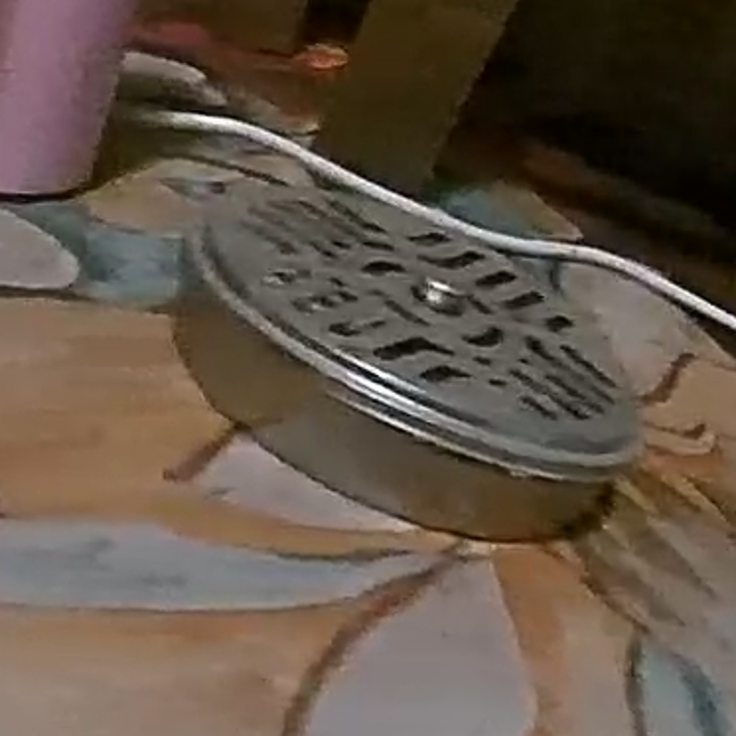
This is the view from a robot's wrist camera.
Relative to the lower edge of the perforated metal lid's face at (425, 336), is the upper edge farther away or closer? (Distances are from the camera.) Farther away.
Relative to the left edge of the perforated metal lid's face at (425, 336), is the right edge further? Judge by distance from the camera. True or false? True.
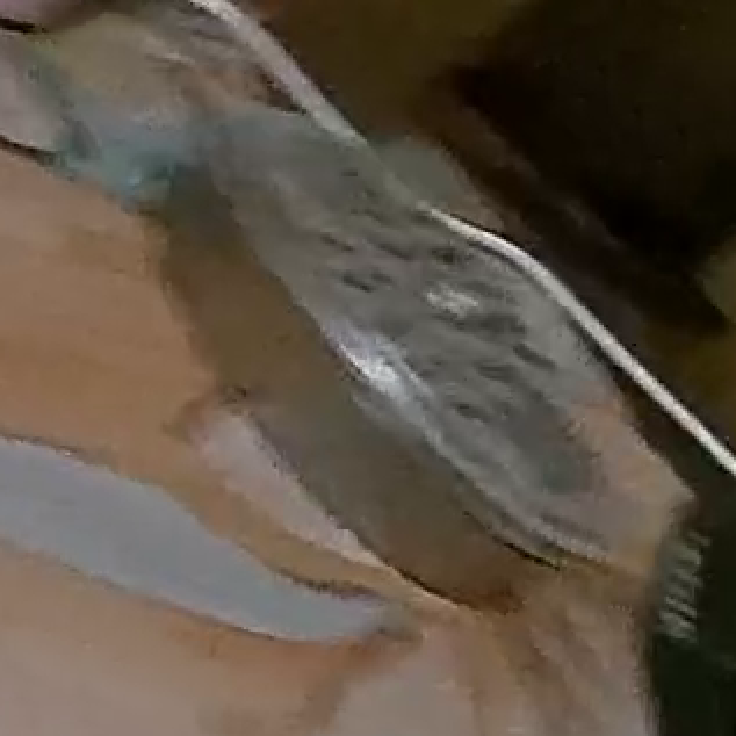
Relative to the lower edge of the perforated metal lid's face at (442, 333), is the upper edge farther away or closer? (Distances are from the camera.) Farther away.
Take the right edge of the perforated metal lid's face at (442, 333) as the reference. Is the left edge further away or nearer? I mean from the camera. Nearer.
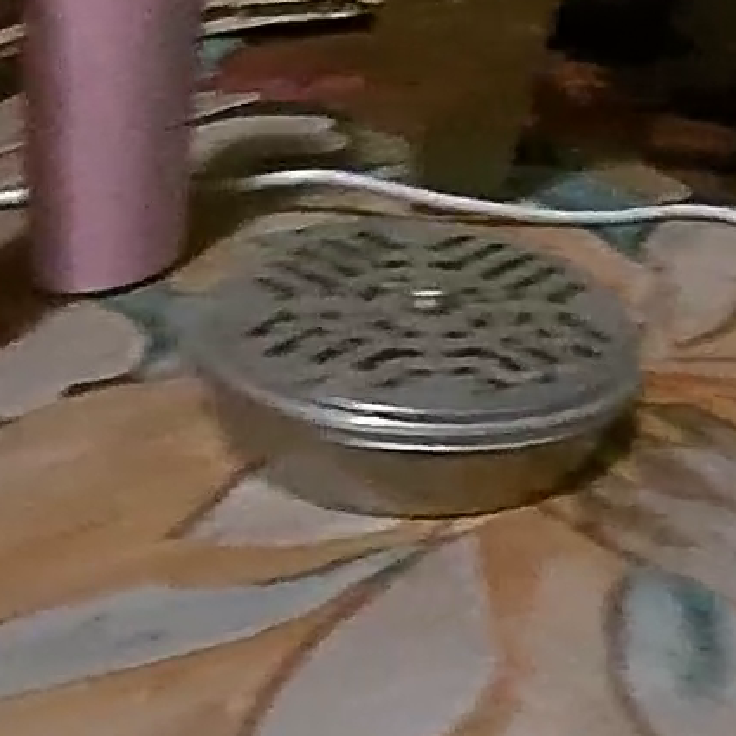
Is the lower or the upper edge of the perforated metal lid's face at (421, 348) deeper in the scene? Upper.
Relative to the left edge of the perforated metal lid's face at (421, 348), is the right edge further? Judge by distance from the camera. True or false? True.
